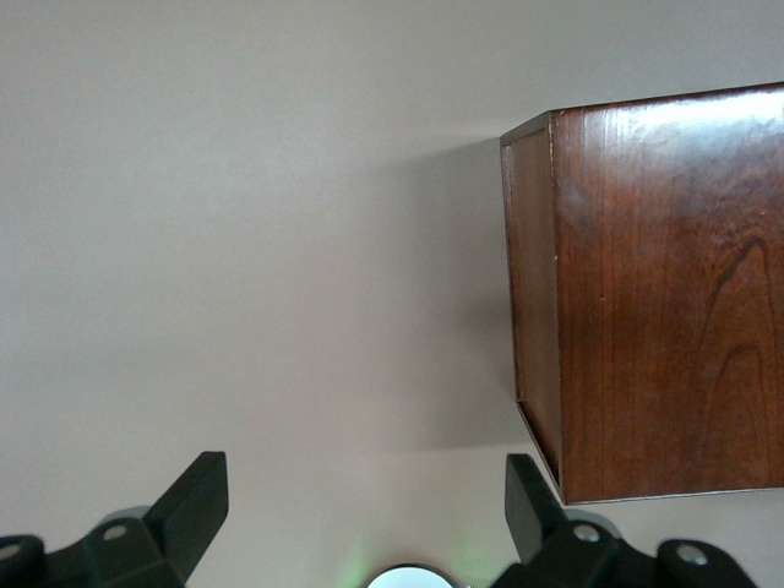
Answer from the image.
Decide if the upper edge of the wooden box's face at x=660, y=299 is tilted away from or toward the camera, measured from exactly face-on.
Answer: Toward the camera.
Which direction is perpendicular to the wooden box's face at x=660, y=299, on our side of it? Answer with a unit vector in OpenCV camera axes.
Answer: x=-0.06, y=0.21, z=-0.97
